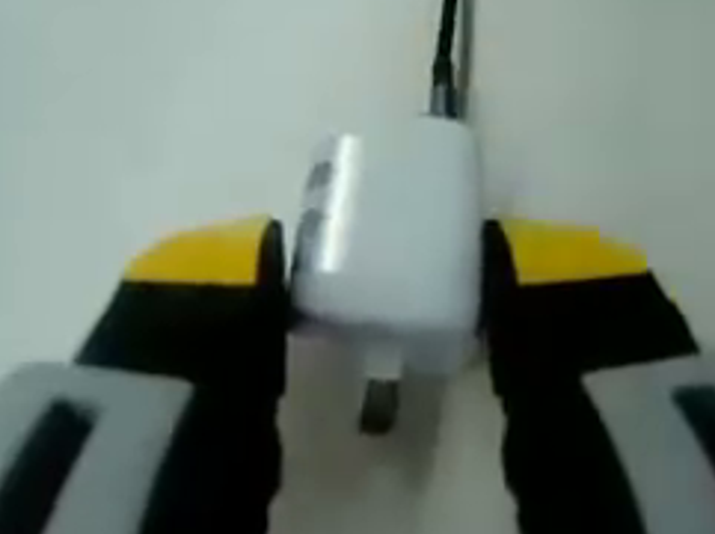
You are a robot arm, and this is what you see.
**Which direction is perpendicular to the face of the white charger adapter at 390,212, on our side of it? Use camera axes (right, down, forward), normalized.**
[0.01, -0.45, -0.89]

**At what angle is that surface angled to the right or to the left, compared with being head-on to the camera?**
3 degrees right.

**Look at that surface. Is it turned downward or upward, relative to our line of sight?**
Up.

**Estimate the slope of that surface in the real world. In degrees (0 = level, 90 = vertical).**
5 degrees.

